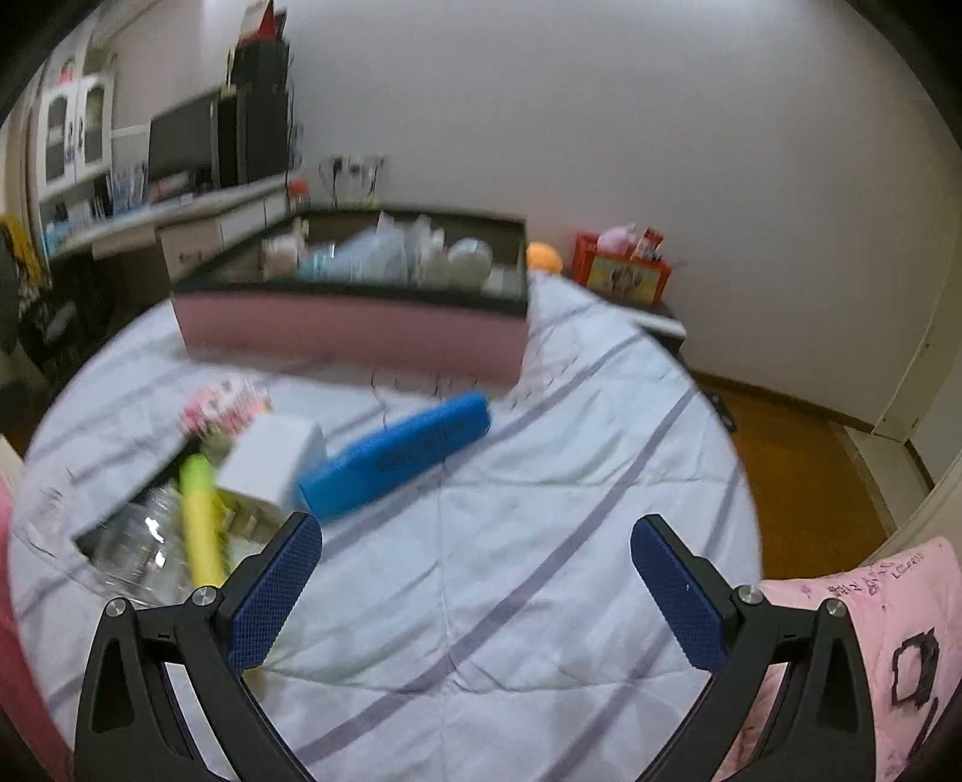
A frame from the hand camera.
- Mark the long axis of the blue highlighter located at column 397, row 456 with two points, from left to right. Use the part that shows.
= column 307, row 505 and column 488, row 406
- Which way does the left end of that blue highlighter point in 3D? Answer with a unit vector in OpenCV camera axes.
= [-0.75, 0.38, -0.54]
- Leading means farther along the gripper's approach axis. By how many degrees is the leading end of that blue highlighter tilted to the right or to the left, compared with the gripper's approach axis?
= 52° to the right.
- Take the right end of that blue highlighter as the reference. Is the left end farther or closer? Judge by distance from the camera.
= Closer.
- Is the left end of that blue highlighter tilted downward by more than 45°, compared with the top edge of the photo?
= No.
